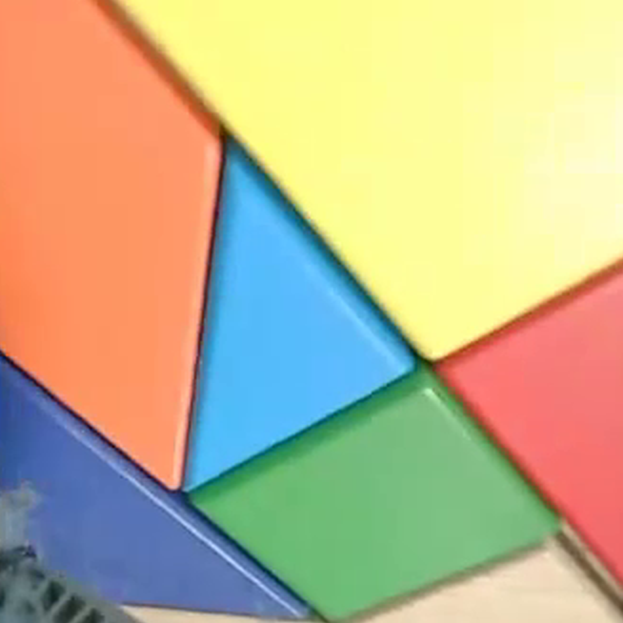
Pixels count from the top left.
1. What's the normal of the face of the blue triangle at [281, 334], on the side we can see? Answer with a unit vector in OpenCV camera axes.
(0.09, 0.54, -0.83)
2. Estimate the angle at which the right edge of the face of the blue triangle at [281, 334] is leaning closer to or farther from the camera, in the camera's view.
5° farther from the camera
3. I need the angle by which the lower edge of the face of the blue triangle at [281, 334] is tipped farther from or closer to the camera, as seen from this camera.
34° farther from the camera
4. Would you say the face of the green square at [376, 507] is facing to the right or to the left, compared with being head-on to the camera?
to the right
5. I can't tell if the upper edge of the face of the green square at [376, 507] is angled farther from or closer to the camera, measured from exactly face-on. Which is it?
closer to the camera
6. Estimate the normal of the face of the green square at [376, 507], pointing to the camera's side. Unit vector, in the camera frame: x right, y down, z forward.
(0.12, 0.56, -0.82)
